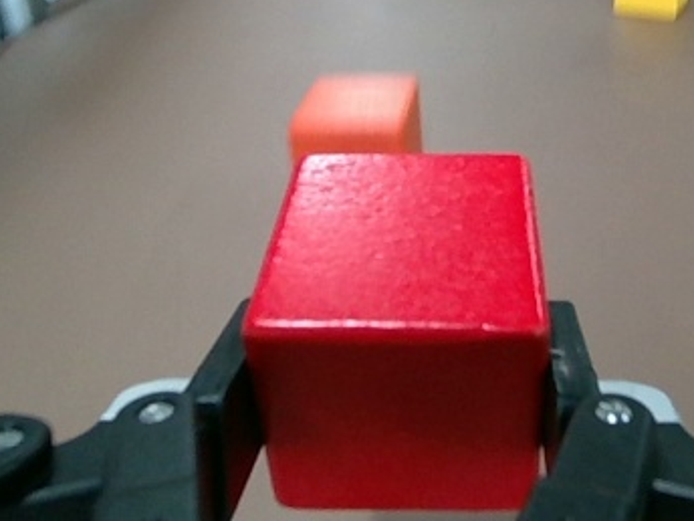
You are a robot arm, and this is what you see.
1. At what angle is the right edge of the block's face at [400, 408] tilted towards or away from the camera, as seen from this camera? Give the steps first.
Normal (right, down, forward): x=-0.13, y=0.64, z=-0.76
Result: 6 deg towards
